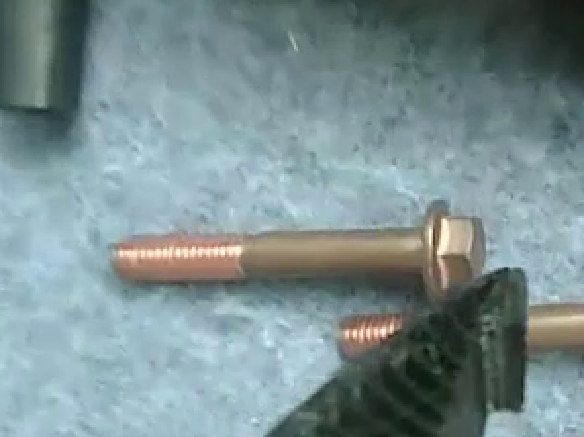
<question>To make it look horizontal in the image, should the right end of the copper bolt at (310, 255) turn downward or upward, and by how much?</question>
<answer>turn it 2° down</answer>
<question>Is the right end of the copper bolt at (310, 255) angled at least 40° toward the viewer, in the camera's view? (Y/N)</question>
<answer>N</answer>
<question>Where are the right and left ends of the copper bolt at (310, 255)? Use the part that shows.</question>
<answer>(485, 248) and (112, 263)</answer>
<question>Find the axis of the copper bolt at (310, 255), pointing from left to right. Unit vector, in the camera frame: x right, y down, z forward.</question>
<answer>(0.90, -0.03, -0.43)</answer>
